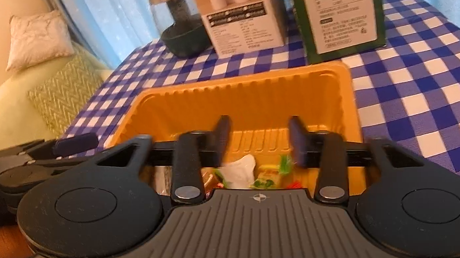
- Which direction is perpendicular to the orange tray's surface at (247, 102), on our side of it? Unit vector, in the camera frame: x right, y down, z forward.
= [-0.32, 0.62, -0.71]
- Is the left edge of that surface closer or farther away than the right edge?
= Farther away
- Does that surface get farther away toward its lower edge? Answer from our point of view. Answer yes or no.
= Yes
